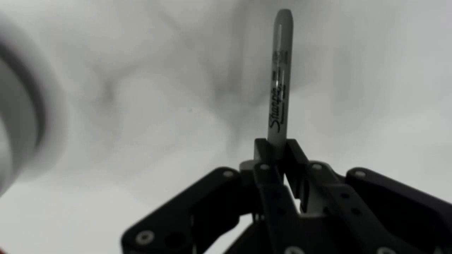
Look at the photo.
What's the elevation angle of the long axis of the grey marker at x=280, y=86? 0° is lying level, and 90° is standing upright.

16°

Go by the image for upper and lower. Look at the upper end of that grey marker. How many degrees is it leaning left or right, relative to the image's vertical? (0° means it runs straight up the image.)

4° right

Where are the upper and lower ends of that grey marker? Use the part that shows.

x=285, y=8 and x=275, y=156

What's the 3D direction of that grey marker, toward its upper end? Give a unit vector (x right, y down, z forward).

(0.04, -0.99, -0.14)

